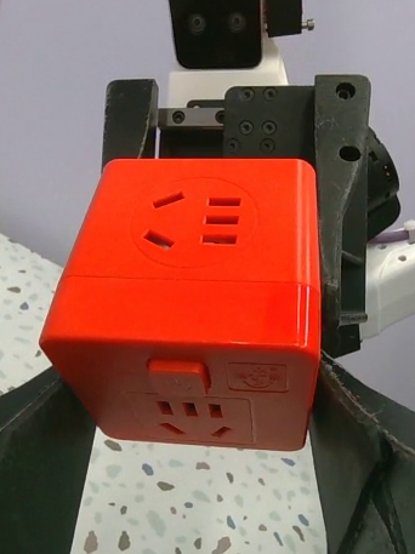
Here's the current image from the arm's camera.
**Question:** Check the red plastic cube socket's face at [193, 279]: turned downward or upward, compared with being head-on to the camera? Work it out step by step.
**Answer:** Normal (right, down, forward): (-0.12, -0.58, -0.81)
Result: Up

